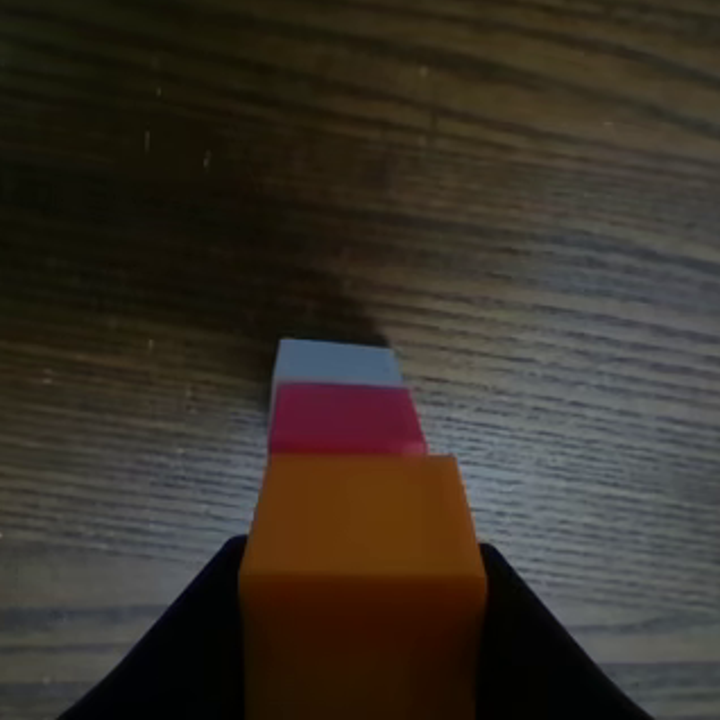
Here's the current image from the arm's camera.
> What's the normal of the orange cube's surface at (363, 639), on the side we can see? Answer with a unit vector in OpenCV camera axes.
(0.06, 0.23, -0.97)
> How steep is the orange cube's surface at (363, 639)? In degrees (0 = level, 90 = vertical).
3°
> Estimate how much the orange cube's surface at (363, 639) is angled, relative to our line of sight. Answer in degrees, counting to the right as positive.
4
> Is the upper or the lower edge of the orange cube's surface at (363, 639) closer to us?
Upper
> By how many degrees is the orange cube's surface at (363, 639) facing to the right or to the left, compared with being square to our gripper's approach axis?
Right by 7°
